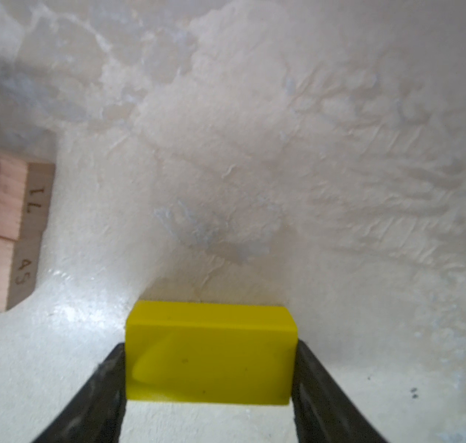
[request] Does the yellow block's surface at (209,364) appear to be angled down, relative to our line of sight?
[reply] yes
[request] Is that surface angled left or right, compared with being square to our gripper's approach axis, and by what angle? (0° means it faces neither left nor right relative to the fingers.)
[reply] 0 degrees
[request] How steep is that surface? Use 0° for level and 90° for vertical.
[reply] 5 degrees
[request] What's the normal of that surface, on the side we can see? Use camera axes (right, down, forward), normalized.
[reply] (0.11, 0.09, -0.99)
